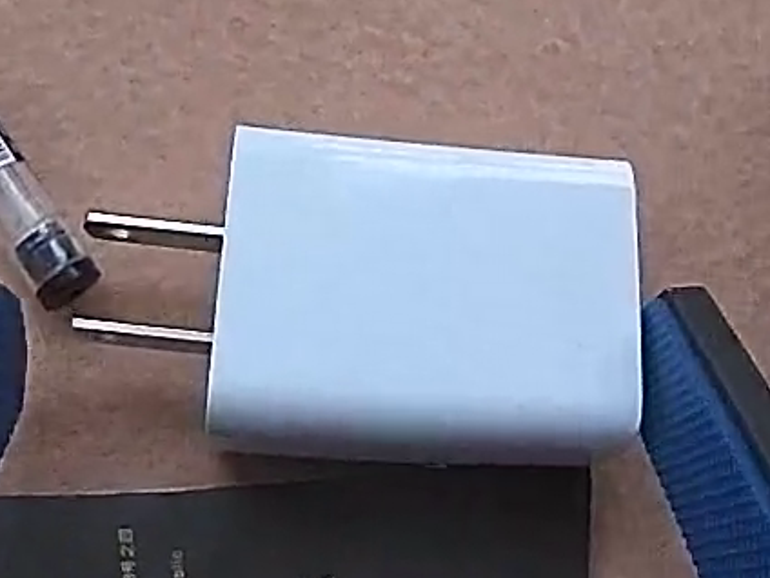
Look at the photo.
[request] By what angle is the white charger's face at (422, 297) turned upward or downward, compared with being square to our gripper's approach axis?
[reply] Up by 44°.
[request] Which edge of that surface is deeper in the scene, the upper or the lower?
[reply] Upper.
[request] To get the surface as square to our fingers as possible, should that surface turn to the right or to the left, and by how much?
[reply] Turn it left by 6°.
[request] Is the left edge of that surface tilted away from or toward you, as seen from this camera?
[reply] Toward.
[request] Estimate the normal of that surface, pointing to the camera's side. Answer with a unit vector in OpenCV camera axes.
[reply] [0.14, -0.24, -0.96]
